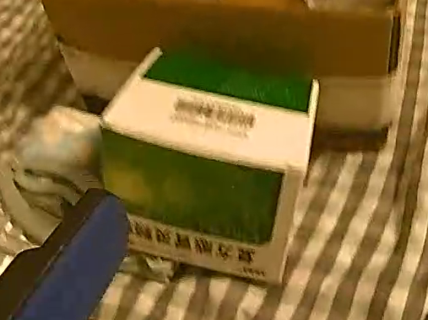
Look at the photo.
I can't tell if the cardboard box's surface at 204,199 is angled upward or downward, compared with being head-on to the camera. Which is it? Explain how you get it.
Normal (right, down, forward): [-0.24, 0.61, -0.76]
Result: Downward.
